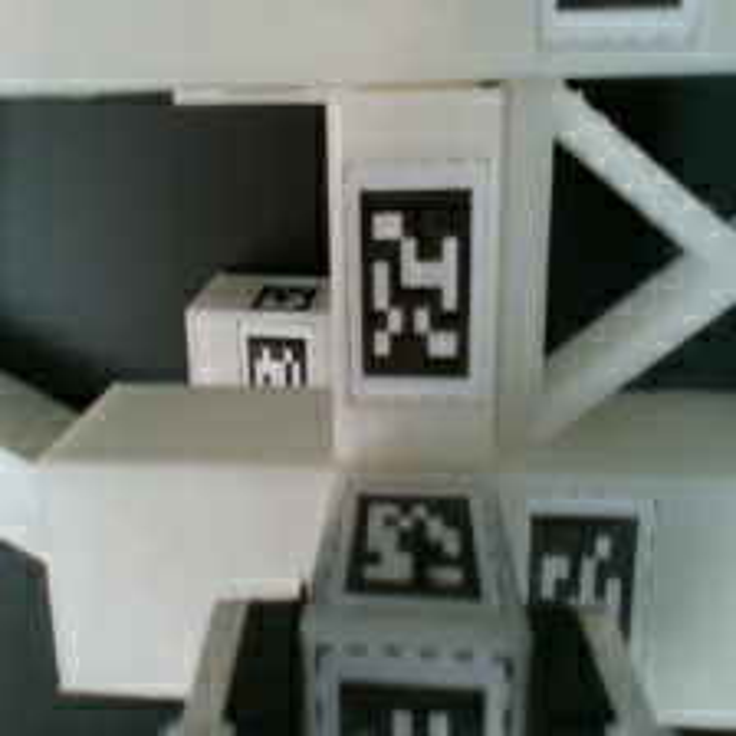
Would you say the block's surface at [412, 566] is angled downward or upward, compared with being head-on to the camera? Up
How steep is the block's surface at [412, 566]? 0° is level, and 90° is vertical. 83°
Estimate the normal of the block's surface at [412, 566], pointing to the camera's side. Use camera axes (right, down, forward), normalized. [-0.01, -0.93, -0.37]
